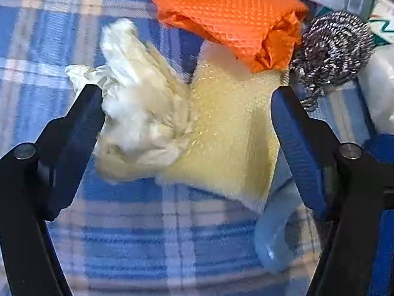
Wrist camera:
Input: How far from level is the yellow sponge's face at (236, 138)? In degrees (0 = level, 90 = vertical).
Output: 5°
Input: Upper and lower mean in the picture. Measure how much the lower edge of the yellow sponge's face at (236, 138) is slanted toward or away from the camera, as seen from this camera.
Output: 12° toward
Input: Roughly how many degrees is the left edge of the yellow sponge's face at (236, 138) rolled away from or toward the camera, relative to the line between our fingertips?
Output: 14° toward
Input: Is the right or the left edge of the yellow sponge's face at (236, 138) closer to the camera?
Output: Left
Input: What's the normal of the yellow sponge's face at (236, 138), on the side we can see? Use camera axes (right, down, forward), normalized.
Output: (0.28, -0.15, -0.95)
